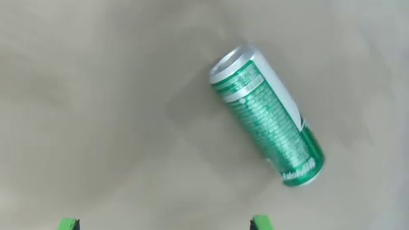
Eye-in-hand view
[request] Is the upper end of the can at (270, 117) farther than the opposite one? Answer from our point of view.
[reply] no
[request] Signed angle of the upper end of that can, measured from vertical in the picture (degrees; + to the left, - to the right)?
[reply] 34
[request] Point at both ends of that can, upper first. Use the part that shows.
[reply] (225, 55) and (311, 181)
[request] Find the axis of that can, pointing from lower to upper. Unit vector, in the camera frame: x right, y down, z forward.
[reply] [-0.61, -0.75, -0.27]
